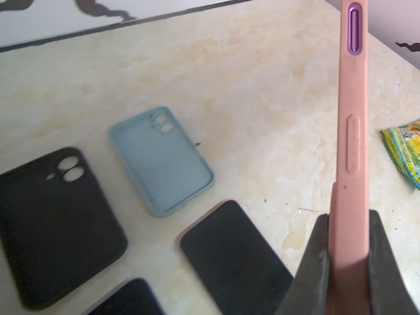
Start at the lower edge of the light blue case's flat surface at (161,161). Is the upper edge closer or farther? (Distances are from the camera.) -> Farther.
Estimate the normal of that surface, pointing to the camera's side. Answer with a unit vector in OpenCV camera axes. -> (-0.06, -0.49, -0.87)
